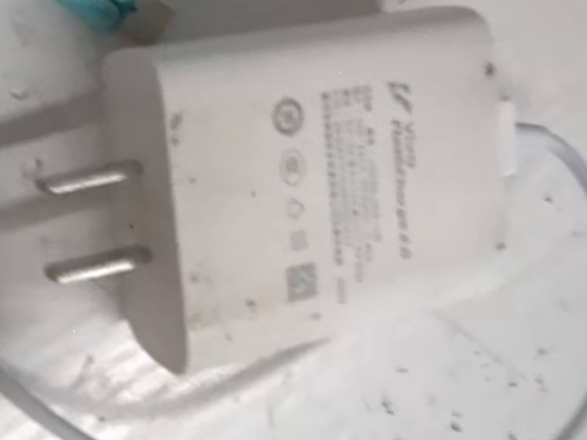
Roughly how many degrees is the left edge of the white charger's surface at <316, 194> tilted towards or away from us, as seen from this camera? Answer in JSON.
{"direction": "towards", "degrees": 34}

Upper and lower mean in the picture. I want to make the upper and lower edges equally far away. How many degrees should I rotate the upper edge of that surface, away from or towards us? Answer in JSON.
{"turn": "away", "degrees": 8}

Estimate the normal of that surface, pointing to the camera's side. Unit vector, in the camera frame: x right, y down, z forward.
(0.53, 0.14, -0.84)

